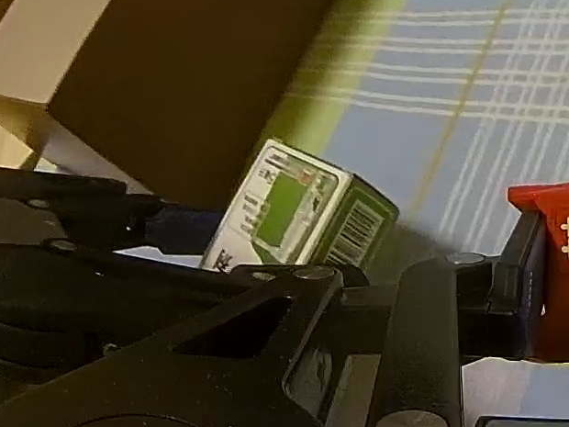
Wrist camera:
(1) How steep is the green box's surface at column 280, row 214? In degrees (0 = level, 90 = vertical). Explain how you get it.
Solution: Normal (right, down, forward): (-0.63, -0.39, -0.67)
Up: (-0.65, -0.42, -0.63)
Result: 3 degrees.
